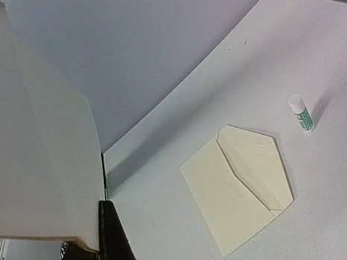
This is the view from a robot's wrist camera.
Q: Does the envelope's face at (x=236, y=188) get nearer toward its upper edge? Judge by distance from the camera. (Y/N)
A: N
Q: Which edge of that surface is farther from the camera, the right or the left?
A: Left
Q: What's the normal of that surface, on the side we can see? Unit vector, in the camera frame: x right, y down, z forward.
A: x=-0.60, y=-0.53, z=-0.60
